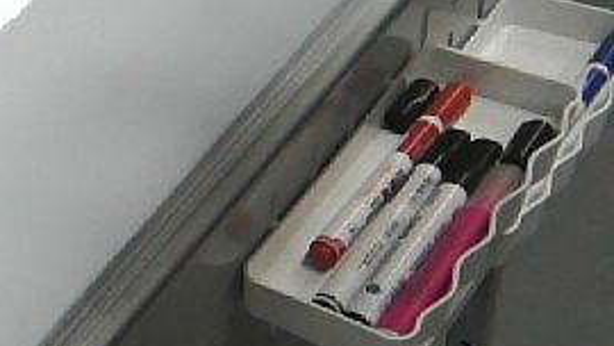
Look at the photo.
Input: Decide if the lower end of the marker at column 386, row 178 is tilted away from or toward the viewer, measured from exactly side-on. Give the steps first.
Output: Ends: lower column 314, row 267; upper column 464, row 82
Axis, upper to lower (right, down, forward): [-0.47, 0.59, -0.66]
Result: toward
